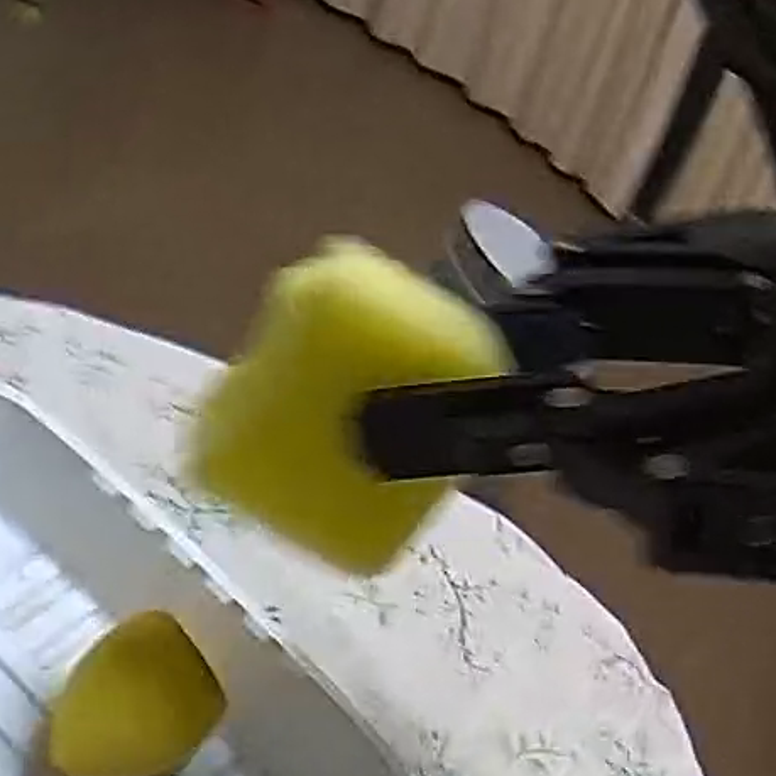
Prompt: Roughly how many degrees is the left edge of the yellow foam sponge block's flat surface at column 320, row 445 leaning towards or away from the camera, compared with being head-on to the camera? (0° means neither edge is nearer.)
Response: 9° towards

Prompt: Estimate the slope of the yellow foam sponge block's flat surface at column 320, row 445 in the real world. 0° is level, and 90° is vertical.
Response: 82°

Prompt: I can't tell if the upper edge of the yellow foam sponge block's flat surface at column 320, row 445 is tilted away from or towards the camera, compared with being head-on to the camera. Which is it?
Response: Towards

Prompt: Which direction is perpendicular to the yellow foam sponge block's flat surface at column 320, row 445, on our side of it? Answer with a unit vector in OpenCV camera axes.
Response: (0.19, 0.48, -0.85)

